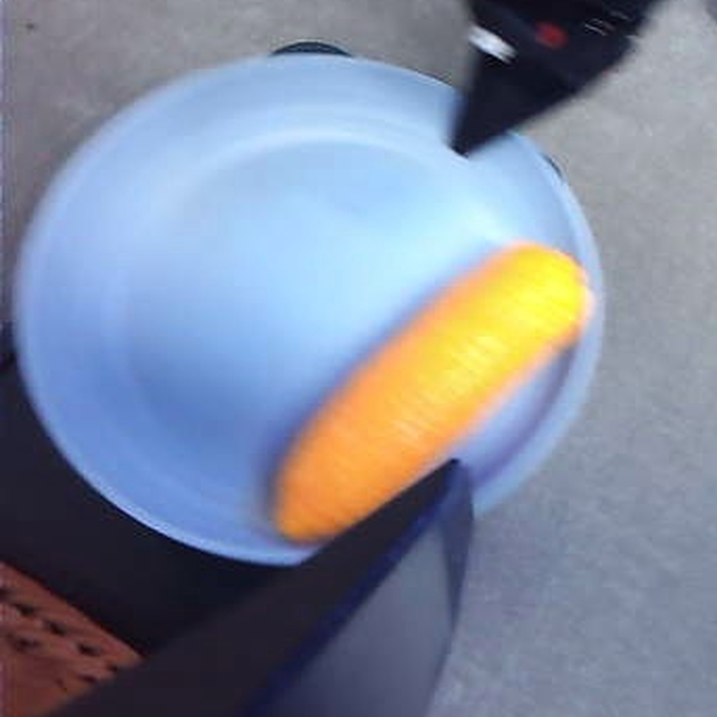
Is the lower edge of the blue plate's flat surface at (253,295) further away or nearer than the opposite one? Nearer.
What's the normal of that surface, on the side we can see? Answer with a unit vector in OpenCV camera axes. [-0.02, -0.30, -0.95]
